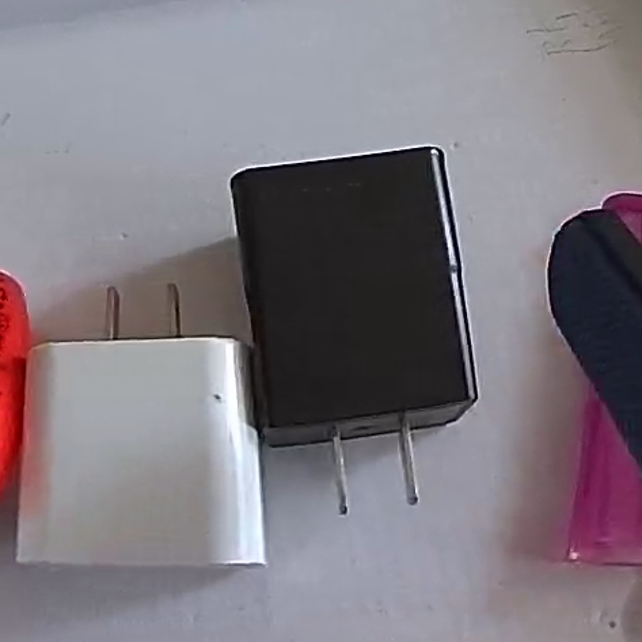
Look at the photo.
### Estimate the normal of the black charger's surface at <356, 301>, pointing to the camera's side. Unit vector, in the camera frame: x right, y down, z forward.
(0.01, -0.21, -0.98)

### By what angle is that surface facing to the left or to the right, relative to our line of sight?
right by 3°

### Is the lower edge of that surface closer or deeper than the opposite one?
closer

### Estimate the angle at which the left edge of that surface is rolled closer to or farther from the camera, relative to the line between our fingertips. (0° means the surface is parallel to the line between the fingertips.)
farther by 8°

